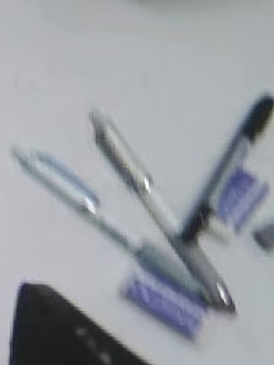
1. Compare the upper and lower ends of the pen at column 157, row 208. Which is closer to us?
The lower end
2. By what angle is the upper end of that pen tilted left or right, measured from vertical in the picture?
36 degrees left
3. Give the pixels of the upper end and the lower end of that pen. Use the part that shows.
column 89, row 113 and column 232, row 312
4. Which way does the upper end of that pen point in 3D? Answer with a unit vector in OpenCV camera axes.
(-0.53, -0.82, 0.20)
